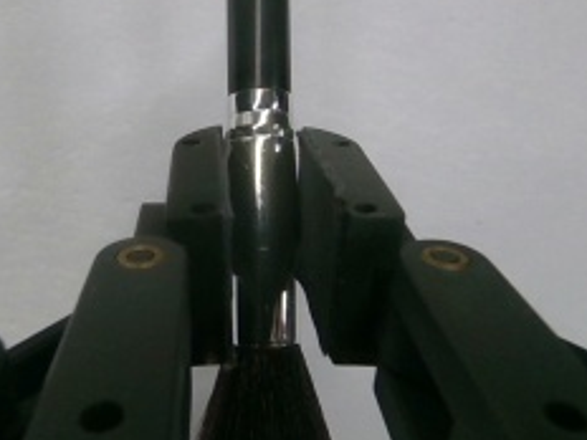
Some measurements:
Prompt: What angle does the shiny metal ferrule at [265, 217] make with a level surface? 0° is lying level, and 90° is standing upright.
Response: 18 degrees

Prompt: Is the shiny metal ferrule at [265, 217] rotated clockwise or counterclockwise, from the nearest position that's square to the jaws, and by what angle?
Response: 2 degrees counterclockwise

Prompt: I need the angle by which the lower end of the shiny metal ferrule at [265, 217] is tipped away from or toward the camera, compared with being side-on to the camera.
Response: 4 degrees away

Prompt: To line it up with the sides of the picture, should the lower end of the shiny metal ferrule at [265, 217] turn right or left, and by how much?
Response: turn it 1 degree left

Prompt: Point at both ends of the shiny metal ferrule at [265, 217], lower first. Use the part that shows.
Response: [268, 345] and [262, 89]

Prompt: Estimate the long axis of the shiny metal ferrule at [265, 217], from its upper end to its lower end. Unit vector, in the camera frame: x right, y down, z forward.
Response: x=0.02, y=1.00, z=0.07

